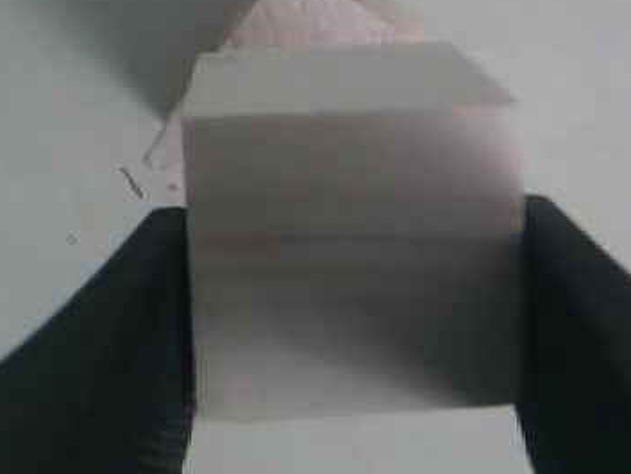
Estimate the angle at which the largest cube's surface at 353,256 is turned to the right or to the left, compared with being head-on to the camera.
Right by 5 deg
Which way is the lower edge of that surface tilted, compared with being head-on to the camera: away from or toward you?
Away
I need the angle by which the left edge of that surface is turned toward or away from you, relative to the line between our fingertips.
Toward by 3 deg
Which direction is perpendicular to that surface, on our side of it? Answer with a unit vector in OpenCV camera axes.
(0.05, 0.31, -0.95)
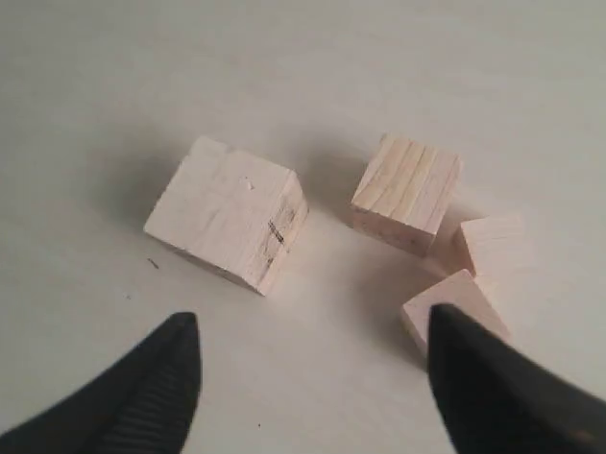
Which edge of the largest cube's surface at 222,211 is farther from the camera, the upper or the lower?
Upper
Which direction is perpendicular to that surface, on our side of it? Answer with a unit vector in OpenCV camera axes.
(-0.11, -0.39, -0.91)
